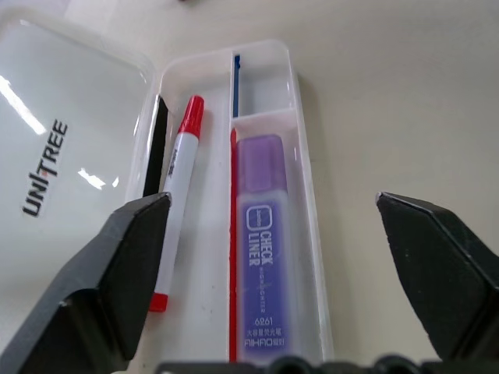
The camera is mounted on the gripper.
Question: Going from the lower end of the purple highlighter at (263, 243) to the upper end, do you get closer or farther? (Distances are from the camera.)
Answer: farther

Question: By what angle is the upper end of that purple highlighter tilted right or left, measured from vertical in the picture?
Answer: 2° left

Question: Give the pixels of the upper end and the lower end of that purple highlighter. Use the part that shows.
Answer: (260, 135) and (266, 363)

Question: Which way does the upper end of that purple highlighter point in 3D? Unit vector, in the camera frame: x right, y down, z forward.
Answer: (-0.01, -0.88, 0.47)

